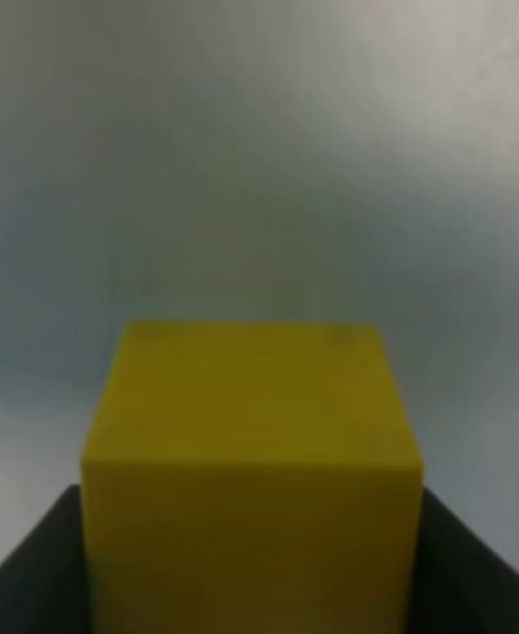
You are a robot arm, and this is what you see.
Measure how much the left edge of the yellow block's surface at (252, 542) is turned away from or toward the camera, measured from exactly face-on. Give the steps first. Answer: Normal (right, down, forward): [0.05, 0.32, -0.95]
Result: 3° toward the camera
